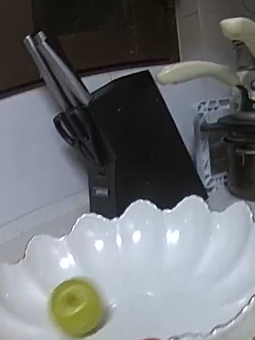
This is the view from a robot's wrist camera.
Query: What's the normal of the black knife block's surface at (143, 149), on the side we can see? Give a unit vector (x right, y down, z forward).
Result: [0.51, 0.04, -0.86]
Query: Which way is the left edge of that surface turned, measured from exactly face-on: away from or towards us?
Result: towards us
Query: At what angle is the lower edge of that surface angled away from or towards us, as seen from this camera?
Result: away from us by 1 deg
